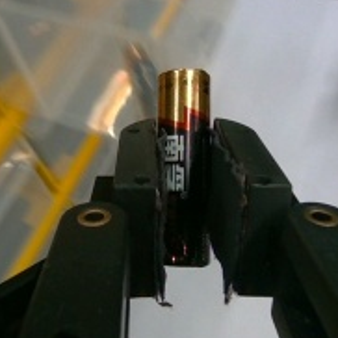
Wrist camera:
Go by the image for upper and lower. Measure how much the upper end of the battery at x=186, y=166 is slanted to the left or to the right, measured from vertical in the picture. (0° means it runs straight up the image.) left by 2 degrees
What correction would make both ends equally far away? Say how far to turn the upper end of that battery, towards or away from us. turn it away from us by 5 degrees
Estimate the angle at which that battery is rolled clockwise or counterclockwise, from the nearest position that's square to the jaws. CCW by 2 degrees
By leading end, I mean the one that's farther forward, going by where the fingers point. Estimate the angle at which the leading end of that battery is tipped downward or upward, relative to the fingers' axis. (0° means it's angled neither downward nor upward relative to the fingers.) up by 73 degrees
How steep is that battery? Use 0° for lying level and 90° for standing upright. 32 degrees
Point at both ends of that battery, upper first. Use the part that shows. x=182, y=69 and x=189, y=266
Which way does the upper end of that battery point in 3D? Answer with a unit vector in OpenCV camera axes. [-0.03, -1.00, -0.08]
